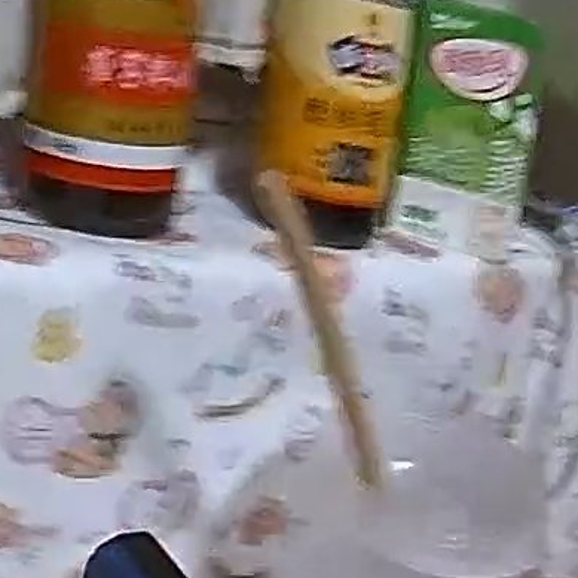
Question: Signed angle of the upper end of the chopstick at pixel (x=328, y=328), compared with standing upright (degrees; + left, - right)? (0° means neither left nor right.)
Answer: 29

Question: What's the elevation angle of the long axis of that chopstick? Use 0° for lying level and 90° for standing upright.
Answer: 52 degrees.

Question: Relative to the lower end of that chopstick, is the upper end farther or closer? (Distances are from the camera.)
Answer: Closer.

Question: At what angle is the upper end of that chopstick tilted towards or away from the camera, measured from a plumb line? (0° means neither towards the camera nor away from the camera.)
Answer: Towards by 30 degrees.

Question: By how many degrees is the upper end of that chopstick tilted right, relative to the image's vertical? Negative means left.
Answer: -19

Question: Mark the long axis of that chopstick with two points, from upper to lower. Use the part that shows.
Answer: (x=267, y=170) and (x=376, y=490)

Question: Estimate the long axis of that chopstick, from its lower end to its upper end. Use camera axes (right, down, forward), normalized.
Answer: [-0.32, -0.74, -0.60]

